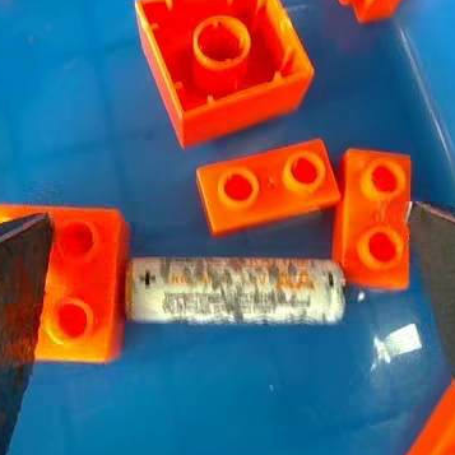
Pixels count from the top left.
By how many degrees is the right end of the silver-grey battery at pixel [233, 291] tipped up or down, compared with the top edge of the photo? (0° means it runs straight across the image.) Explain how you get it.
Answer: Ends: right [345, 288]; left [125, 293]
Result: 1 degree up
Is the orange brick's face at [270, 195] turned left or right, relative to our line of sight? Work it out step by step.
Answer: Normal (right, down, forward): [0.11, -0.08, -0.99]
Result: right
